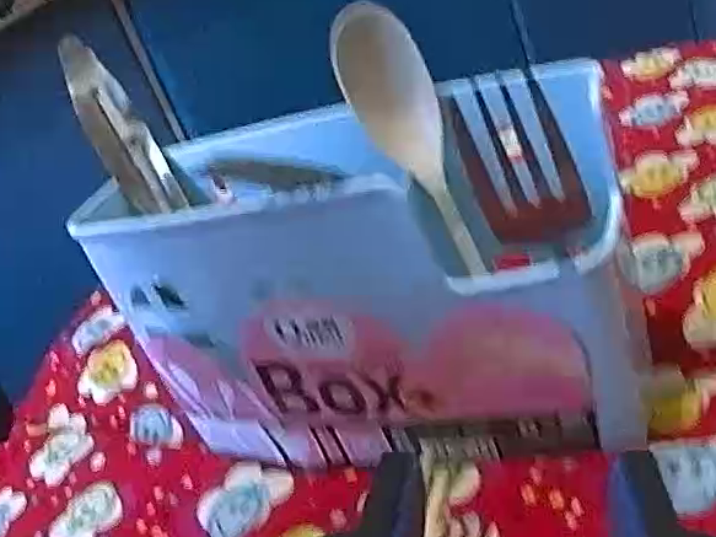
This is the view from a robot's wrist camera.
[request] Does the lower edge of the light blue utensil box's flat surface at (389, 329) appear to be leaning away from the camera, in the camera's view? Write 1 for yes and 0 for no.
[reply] 1
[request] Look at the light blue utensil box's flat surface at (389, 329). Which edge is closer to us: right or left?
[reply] The right edge
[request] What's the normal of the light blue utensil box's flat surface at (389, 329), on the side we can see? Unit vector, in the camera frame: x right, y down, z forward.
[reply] [-0.29, 0.57, -0.77]
